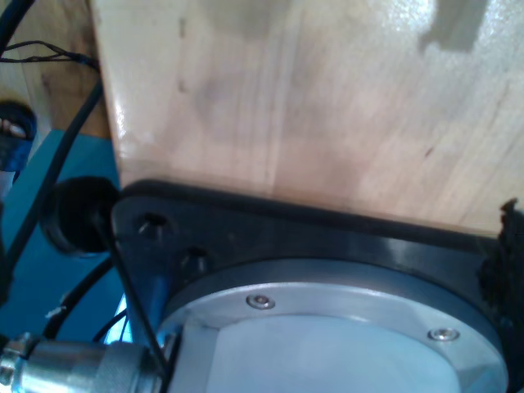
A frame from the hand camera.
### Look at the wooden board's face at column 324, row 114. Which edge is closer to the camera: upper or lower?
upper

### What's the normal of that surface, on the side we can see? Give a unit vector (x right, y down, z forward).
(-0.12, 0.73, -0.68)

